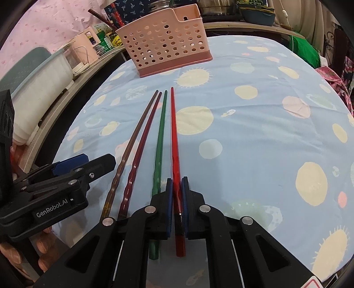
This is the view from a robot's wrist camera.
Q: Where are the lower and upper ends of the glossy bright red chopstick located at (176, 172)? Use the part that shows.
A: (180, 256) and (172, 87)
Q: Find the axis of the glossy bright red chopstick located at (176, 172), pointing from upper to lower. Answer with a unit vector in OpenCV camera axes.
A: [0.05, 0.78, -0.62]
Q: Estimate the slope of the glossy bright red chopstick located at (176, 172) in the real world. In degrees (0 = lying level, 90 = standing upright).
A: 2 degrees
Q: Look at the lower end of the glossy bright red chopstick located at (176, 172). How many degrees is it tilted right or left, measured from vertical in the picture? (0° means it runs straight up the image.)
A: Right by 3 degrees
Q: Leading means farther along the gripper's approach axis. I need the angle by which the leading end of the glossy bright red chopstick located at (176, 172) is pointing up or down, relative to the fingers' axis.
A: Up by 39 degrees
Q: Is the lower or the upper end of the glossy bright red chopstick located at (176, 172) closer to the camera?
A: Lower
